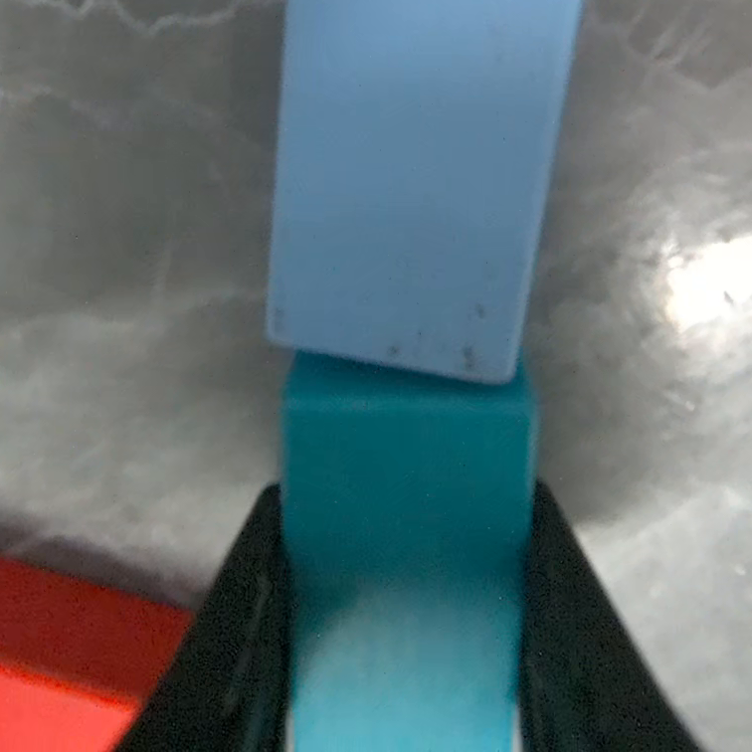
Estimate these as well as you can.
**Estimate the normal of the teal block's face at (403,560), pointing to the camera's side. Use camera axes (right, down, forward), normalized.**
(-0.01, 0.46, -0.89)

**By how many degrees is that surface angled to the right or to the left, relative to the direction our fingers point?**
1° to the left

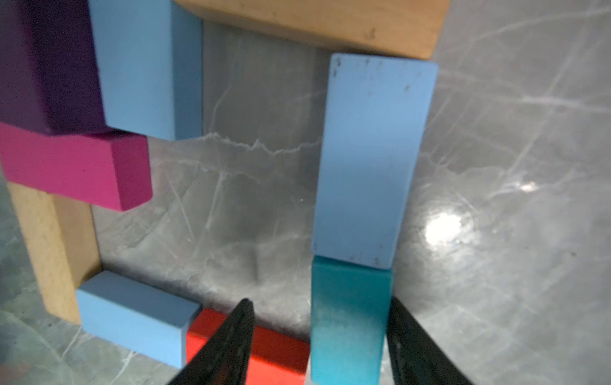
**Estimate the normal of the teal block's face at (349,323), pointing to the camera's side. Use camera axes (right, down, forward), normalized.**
(-0.18, 0.31, -0.93)

